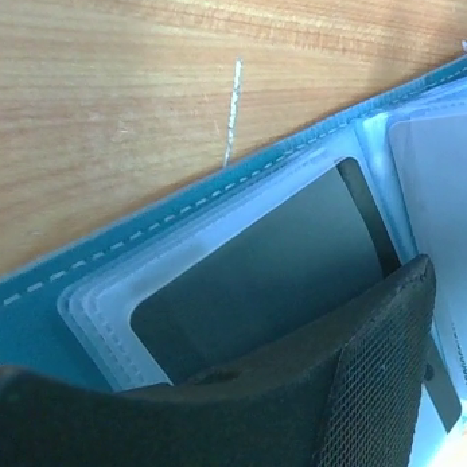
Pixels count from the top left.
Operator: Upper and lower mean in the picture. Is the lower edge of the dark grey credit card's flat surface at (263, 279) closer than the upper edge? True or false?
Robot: false
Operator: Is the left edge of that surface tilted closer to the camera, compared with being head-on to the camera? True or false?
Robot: true
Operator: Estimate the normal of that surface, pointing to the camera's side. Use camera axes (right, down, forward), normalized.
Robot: [0.47, 0.08, -0.88]
